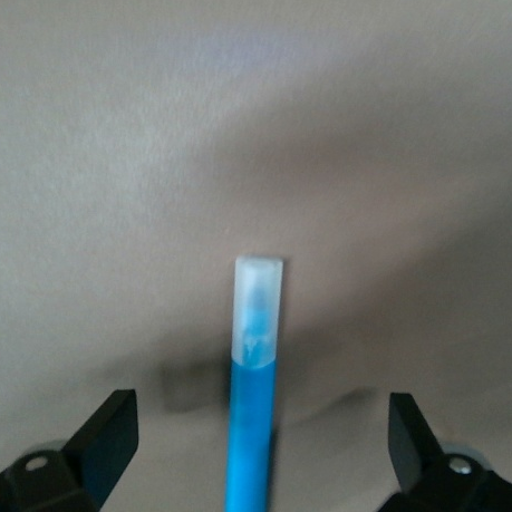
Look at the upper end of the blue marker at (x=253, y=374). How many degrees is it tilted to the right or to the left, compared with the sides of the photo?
2° right
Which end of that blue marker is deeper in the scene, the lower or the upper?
lower
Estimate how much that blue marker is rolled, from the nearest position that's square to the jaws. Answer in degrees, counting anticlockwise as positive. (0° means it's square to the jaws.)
-4
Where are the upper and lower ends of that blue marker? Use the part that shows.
(x=257, y=257) and (x=248, y=511)
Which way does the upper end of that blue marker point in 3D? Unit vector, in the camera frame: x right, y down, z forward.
(0.04, -0.97, -0.24)
